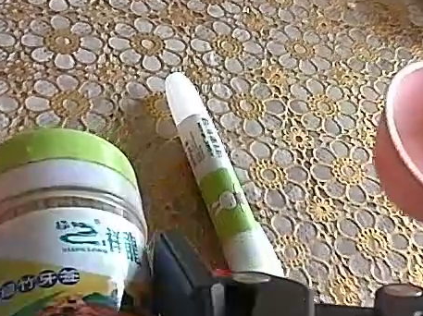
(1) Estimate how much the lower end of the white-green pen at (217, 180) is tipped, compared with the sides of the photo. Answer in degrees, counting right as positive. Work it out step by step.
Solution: Ends: lower (262, 286); upper (170, 74)
Result: 23
